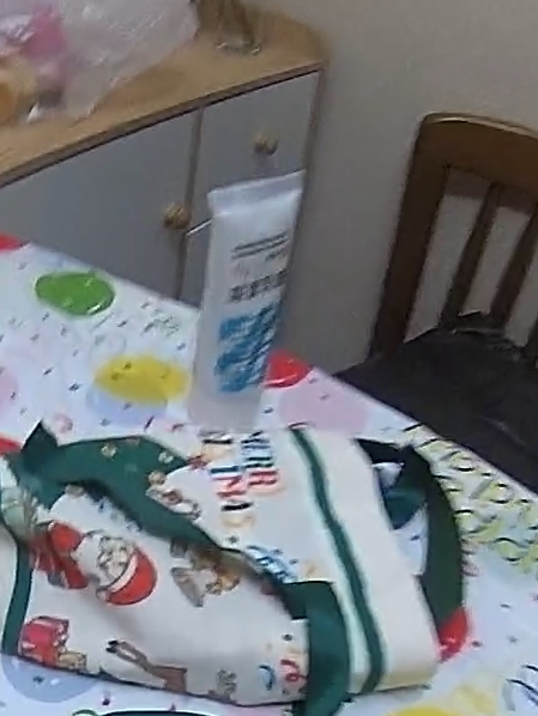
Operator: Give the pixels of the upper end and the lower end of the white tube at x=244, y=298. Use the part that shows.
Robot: x=265, y=165 and x=219, y=432
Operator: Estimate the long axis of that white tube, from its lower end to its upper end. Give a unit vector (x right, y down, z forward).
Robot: (0.20, -0.89, -0.42)
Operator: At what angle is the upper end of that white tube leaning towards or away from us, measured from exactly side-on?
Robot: towards us by 22 degrees
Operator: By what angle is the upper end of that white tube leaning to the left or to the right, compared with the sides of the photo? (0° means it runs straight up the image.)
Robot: to the right by 10 degrees
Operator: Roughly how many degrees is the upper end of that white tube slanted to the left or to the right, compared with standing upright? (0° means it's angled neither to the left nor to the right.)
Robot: 0 degrees
